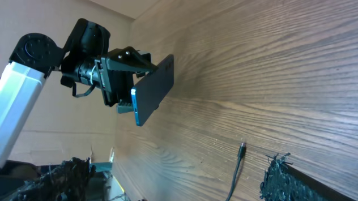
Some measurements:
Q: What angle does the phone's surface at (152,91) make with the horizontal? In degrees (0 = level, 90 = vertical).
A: 52 degrees
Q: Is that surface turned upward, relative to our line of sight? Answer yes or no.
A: no
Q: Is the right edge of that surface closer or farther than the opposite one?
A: farther
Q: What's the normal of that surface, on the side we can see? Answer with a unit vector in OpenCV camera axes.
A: (0.94, 0.20, -0.29)
